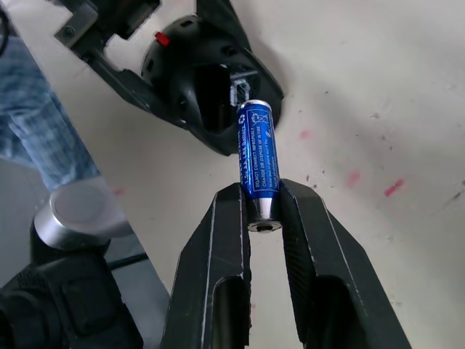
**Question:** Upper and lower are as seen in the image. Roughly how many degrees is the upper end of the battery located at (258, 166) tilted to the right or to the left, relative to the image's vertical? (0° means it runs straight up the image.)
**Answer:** To the left by 6°

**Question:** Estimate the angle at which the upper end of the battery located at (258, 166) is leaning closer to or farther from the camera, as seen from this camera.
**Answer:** Farther from the camera by 33°

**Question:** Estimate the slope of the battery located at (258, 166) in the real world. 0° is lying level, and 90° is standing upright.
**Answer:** 16°

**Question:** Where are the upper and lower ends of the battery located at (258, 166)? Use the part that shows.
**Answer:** (252, 99) and (265, 232)

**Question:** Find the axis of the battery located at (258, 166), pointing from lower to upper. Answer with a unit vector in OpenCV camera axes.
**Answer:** (-0.04, -0.87, 0.50)

